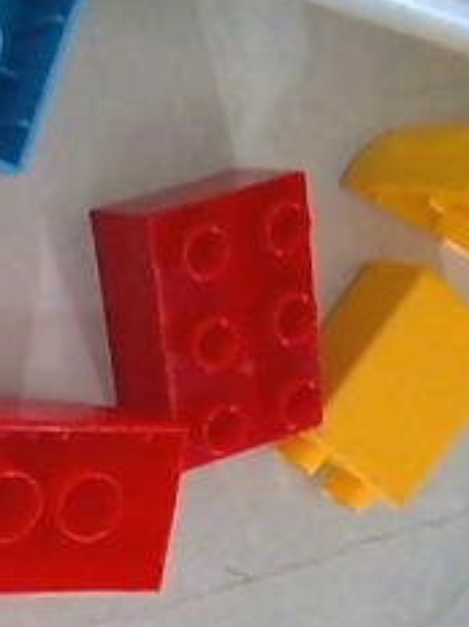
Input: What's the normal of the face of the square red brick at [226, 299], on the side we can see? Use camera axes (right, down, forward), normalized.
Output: [0.57, 0.13, -0.81]
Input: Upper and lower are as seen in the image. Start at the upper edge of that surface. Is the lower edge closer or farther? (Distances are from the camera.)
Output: Farther.
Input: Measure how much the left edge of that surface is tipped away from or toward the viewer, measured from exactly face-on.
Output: 34° toward the viewer.
